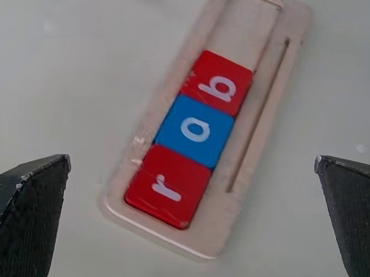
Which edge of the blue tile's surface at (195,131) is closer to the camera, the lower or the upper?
Lower.
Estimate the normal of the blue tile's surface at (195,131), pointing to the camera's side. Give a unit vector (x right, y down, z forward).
[0.17, -0.42, -0.89]
